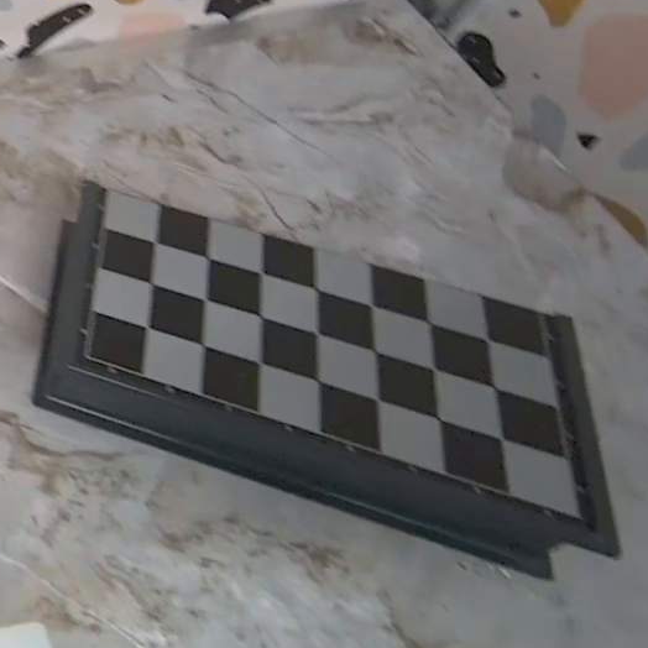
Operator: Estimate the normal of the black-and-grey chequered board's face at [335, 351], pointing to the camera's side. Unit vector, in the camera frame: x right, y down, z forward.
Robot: (0.50, -0.50, -0.70)
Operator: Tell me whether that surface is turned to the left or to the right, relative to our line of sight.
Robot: right
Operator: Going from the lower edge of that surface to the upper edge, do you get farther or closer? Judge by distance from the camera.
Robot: farther
